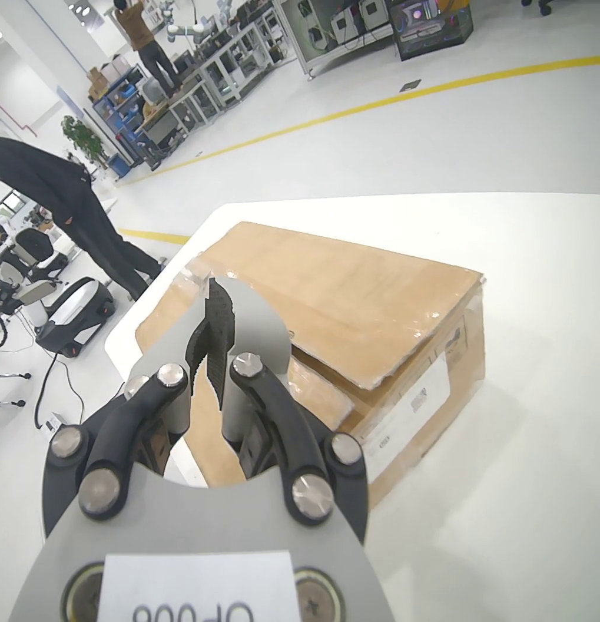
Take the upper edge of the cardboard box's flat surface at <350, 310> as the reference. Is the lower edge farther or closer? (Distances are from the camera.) closer
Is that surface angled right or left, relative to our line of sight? left
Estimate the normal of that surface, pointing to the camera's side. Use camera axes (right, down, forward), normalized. [-0.31, -0.66, -0.69]
